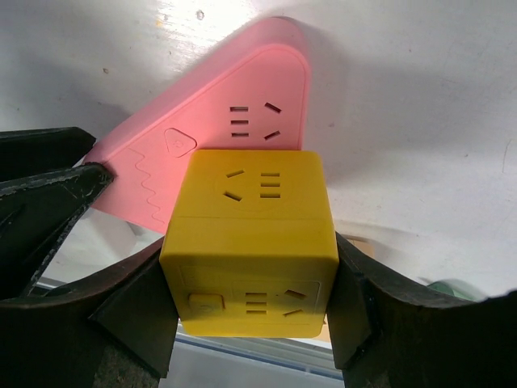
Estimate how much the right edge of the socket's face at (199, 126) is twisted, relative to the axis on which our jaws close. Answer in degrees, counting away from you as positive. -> -1
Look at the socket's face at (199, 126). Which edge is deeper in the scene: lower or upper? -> the lower edge
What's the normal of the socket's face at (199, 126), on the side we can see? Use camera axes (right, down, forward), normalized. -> x=-0.05, y=0.66, z=-0.75
